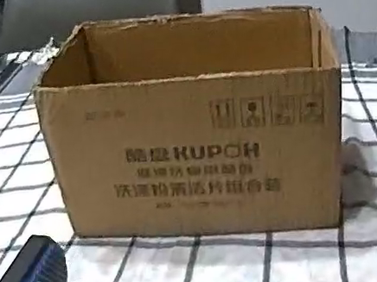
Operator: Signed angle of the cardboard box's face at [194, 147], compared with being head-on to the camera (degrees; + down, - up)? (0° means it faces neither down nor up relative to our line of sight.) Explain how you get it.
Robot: Normal (right, down, forward): (-0.10, 0.54, -0.83)
Result: 34
